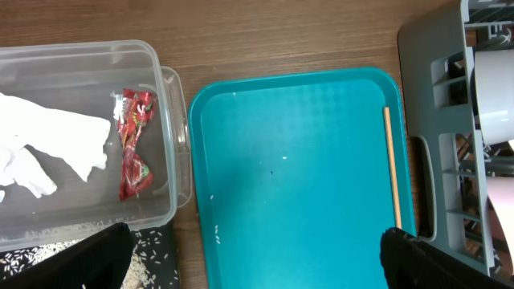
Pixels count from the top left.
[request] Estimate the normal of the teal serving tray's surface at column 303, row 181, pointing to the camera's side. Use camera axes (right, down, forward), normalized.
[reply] x=0.11, y=0.00, z=-0.99
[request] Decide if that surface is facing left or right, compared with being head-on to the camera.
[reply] Right
